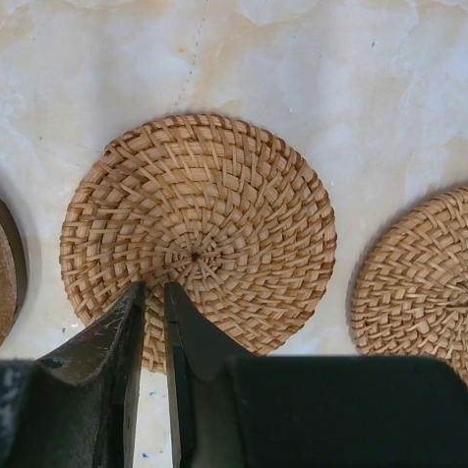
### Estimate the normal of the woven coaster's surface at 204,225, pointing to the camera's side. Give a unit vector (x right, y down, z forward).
x=0.22, y=0.27, z=-0.94

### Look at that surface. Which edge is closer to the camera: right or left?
The left edge

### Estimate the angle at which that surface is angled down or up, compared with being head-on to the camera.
Down by 15°

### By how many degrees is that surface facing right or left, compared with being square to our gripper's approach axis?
Right by 3°

